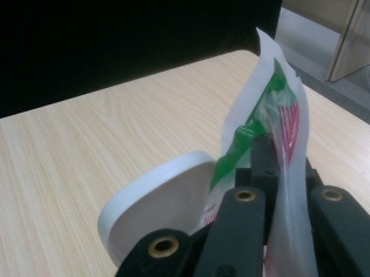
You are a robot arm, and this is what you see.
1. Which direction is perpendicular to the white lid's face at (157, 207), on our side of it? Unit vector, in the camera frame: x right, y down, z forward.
[0.59, 0.55, -0.59]
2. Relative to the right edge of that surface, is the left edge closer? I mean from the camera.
Yes
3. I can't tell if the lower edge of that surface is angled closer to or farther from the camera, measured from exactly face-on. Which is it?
Farther
